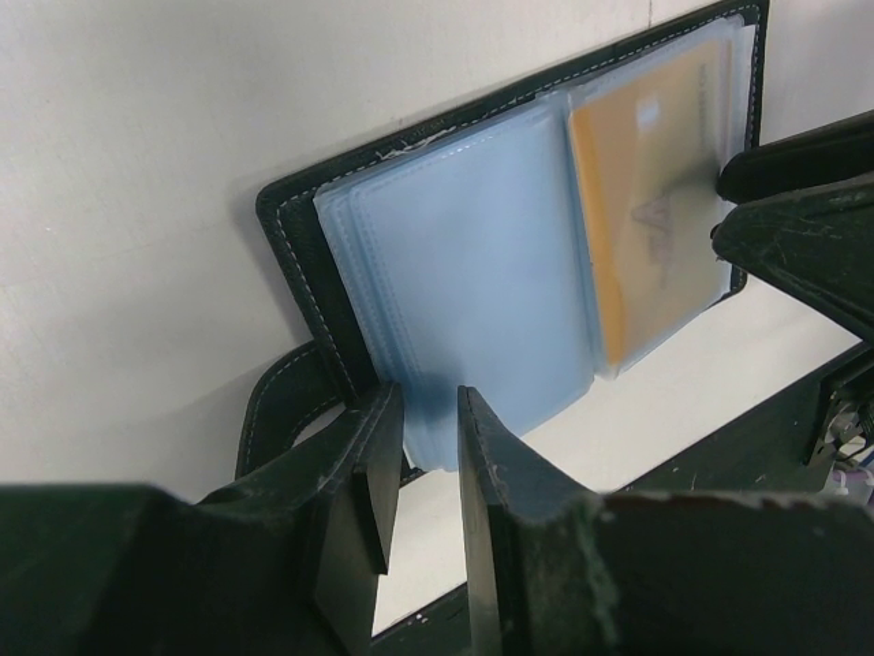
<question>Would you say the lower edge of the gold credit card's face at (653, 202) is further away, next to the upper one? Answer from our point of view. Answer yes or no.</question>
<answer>Yes.</answer>
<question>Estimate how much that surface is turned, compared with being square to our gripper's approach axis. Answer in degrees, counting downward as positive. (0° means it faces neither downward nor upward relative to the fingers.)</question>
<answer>-25</answer>
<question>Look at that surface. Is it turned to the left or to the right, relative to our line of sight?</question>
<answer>Right.</answer>
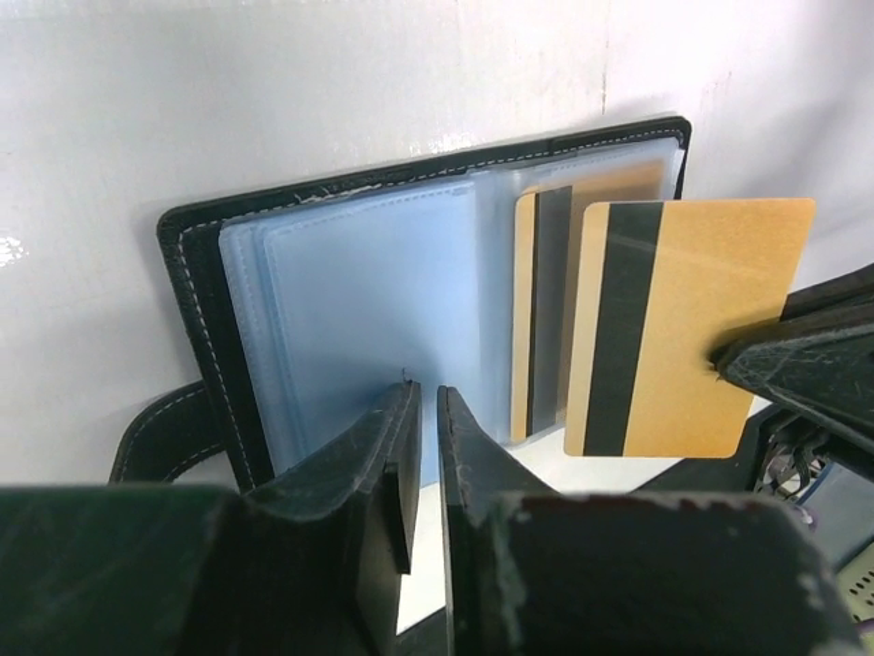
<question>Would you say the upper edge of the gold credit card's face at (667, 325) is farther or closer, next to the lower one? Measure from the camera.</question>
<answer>Closer.</answer>
